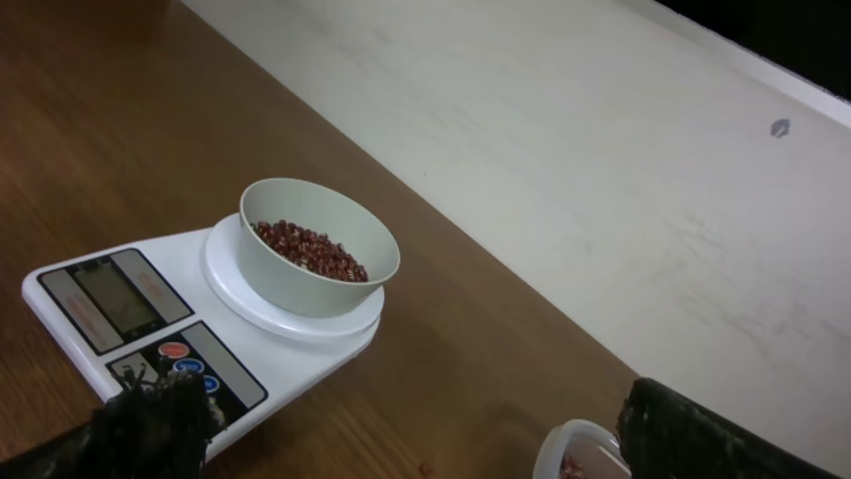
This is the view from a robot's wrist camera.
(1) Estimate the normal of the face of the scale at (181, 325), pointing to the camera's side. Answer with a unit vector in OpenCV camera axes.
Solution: [0.44, -0.73, -0.52]
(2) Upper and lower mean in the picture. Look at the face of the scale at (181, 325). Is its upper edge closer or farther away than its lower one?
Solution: farther away
